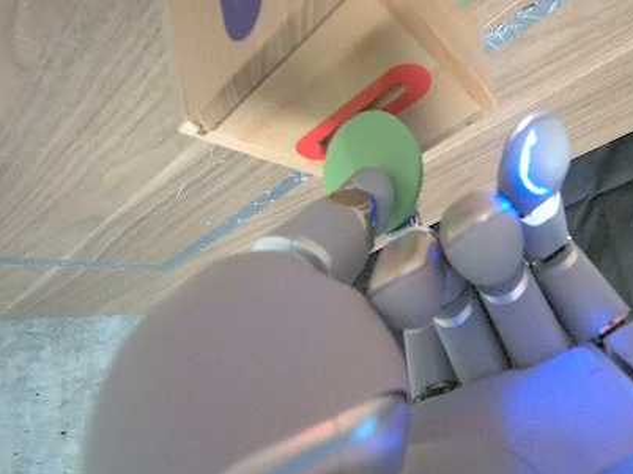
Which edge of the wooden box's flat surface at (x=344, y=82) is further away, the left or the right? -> The right edge.
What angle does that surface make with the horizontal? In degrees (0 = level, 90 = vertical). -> 1 deg.
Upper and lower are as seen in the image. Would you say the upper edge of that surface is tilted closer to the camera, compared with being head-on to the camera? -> Yes.
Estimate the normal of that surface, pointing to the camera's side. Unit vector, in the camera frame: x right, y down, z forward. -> x=0.15, y=0.93, z=-0.34
